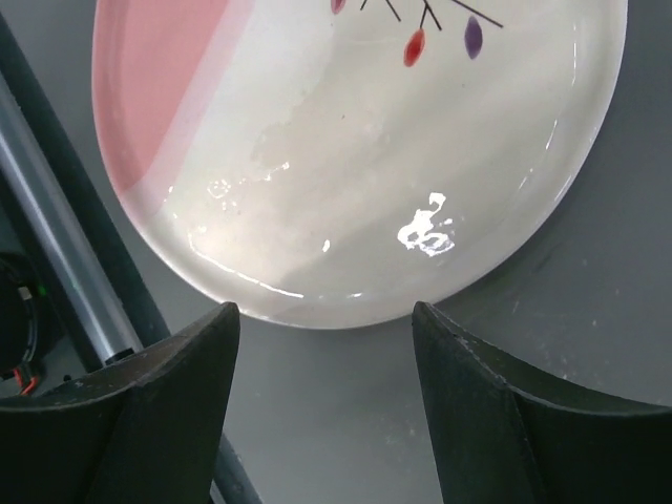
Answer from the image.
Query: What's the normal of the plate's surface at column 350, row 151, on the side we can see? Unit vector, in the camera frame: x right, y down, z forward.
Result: x=-0.27, y=0.13, z=-0.95
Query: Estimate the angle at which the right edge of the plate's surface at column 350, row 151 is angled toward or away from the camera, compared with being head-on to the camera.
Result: 14 degrees toward the camera
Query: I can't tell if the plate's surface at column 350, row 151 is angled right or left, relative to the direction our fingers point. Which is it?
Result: left
